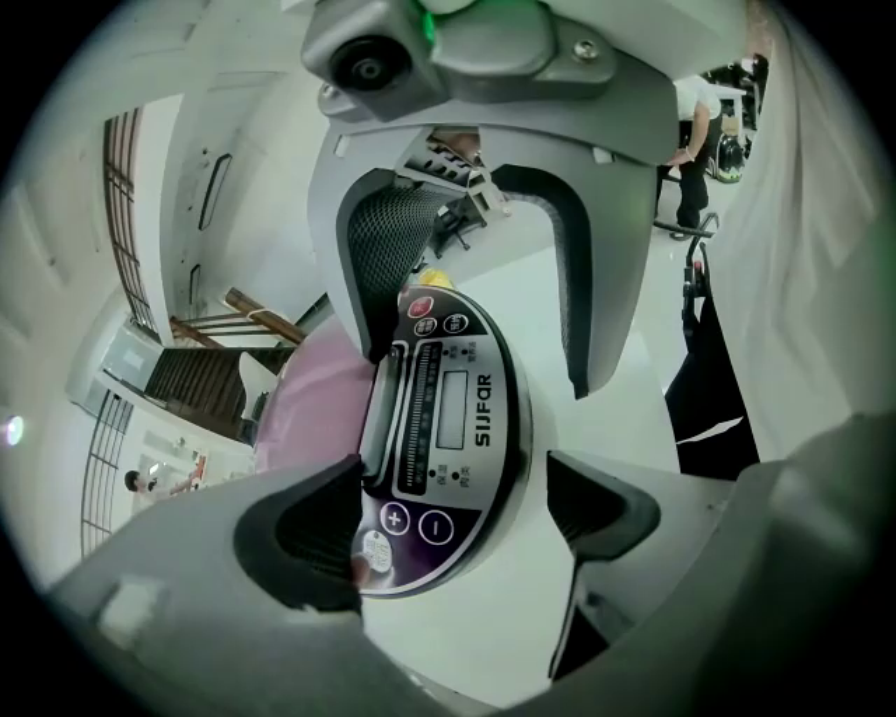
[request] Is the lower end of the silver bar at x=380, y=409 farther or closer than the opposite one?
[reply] Closer.
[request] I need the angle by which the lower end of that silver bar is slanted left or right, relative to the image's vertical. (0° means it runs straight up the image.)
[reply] 12° left.
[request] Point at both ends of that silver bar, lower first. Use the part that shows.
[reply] x=368, y=475 and x=394, y=346
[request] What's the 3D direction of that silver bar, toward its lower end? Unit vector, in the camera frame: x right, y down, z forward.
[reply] [-0.08, 0.87, -0.48]
